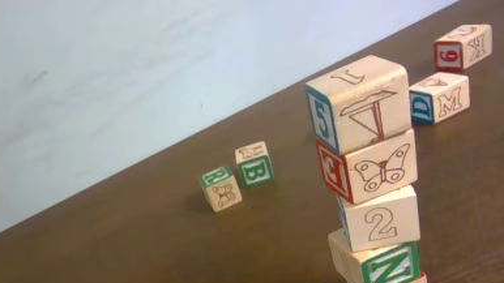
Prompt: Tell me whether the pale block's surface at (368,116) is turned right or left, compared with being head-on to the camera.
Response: right

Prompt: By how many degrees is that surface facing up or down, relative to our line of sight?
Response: 23 deg down

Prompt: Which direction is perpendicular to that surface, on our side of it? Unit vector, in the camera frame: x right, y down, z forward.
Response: (0.30, 0.37, -0.88)

